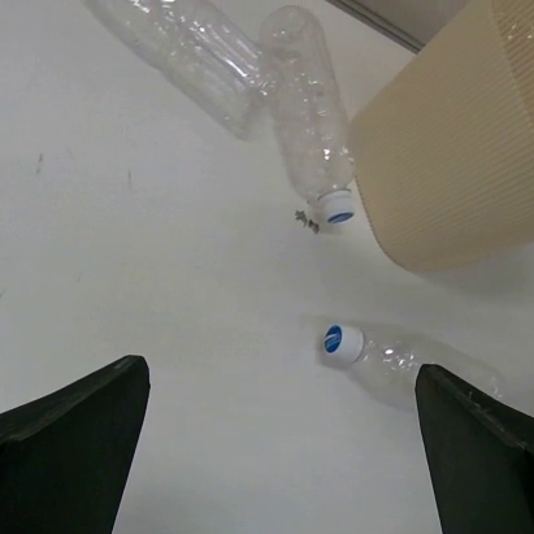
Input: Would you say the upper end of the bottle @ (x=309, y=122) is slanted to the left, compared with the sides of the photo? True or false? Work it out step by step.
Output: Ends: upper (x=283, y=7); lower (x=332, y=224)
Result: True
